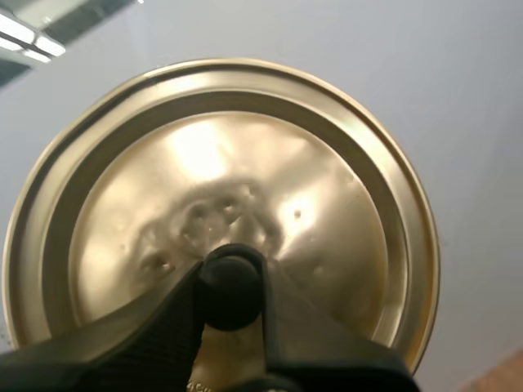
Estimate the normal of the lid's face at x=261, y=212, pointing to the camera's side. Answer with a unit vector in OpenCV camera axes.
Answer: x=0.02, y=0.02, z=-1.00
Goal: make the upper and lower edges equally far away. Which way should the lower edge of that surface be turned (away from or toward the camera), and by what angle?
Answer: Turn it toward the camera by 4°.
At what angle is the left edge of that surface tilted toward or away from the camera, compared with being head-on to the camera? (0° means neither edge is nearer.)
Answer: Toward by 1°.
